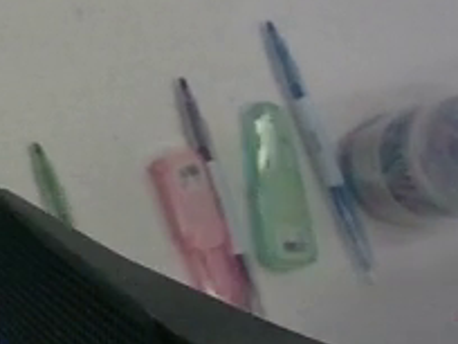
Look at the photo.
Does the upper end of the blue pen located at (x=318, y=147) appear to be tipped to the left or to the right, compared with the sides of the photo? Left.
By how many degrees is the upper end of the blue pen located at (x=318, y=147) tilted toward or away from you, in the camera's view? 4° toward.
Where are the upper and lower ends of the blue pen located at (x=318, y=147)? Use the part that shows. (x=265, y=21) and (x=374, y=281)
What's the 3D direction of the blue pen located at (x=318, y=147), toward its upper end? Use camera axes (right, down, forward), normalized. x=-0.32, y=-0.94, z=-0.07
